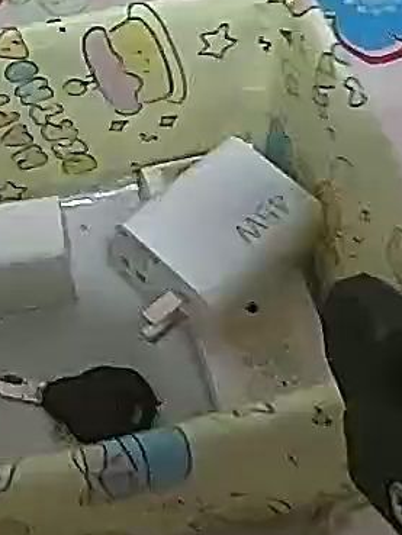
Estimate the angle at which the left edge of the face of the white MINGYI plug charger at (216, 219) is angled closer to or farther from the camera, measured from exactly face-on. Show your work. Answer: Normal (right, down, forward): [0.06, -0.49, -0.87]
Result: closer to the camera by 5°
